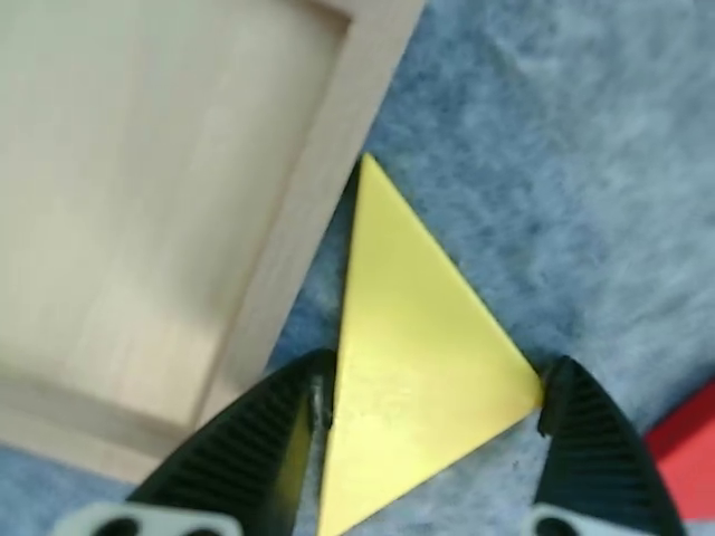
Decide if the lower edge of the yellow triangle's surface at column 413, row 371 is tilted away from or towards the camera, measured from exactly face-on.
Away.
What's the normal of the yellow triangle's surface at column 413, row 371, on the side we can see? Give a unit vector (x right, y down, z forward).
(-0.01, 0.29, -0.96)
